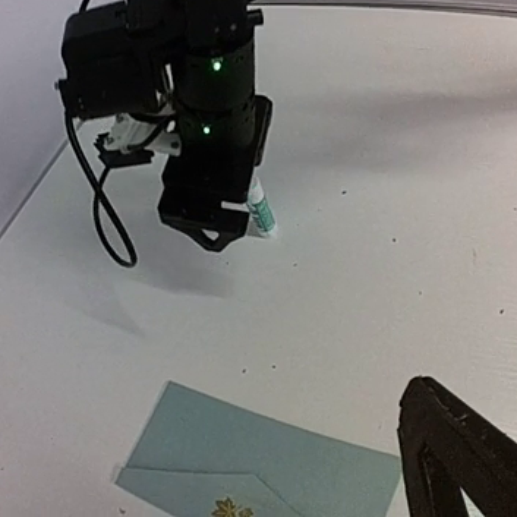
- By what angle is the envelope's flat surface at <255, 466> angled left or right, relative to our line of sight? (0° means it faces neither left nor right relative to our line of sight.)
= Left by 14 deg
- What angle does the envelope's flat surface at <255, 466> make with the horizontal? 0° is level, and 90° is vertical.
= 0 deg
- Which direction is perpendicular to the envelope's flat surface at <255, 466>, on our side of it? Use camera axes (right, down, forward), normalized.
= [-0.24, -0.50, -0.83]
